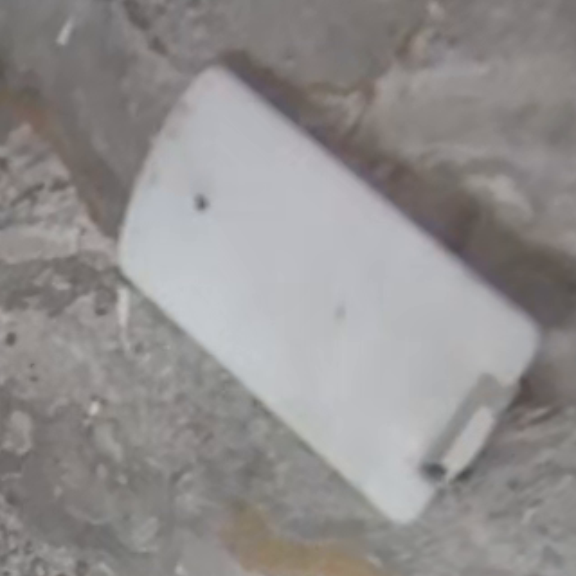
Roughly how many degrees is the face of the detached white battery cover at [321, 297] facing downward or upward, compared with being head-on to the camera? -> Up by 9°
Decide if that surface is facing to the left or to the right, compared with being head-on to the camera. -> Left
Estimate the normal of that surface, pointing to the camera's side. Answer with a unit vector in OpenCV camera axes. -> x=-0.47, y=-0.14, z=-0.87
